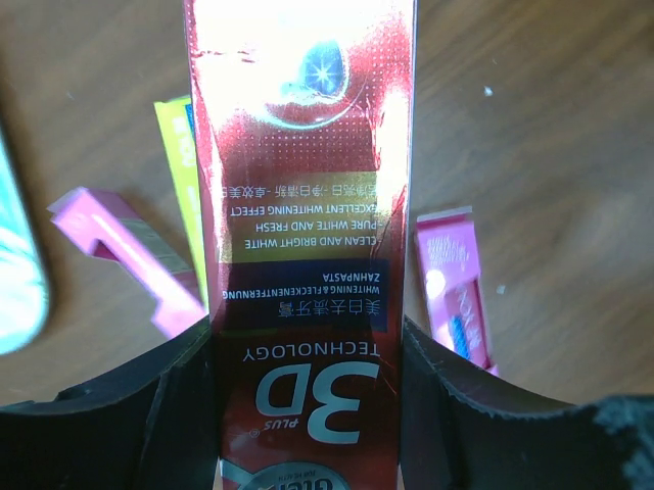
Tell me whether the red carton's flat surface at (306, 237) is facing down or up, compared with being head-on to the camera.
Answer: Down
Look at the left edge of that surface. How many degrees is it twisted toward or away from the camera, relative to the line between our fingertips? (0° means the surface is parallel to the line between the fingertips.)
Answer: 2 deg toward
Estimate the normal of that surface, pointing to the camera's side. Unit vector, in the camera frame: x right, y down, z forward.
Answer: x=0.04, y=0.17, z=-0.99
